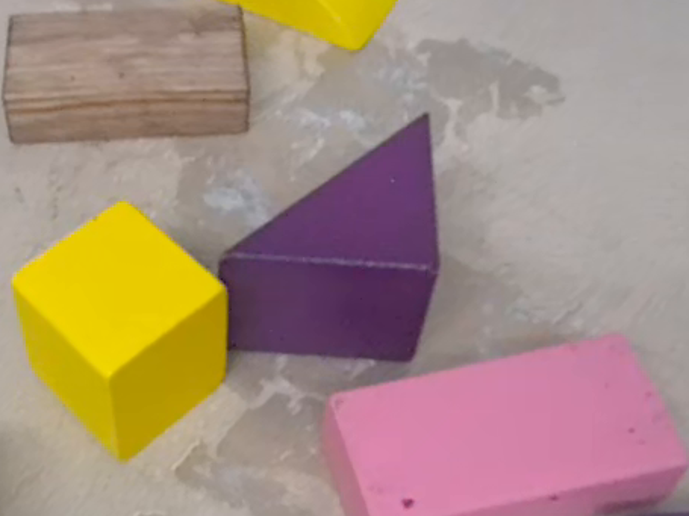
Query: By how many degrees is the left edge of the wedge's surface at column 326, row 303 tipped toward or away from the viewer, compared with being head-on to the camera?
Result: Toward by 2°
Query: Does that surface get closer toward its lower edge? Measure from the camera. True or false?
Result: False
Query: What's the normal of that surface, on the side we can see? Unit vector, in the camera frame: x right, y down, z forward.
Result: x=0.04, y=0.74, z=-0.67
